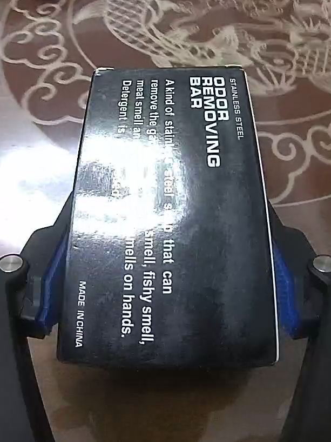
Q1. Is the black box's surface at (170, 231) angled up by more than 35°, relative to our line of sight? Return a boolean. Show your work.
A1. Normal (right, down, forward): [0.00, -0.30, -0.95]
Result: false

